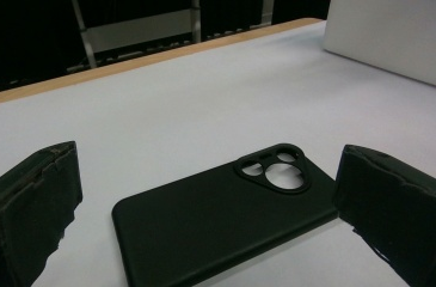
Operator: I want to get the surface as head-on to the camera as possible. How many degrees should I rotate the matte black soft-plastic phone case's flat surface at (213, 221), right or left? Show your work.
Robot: Normal (right, down, forward): x=0.02, y=-0.77, z=-0.64
Result: Turn it 1 deg left
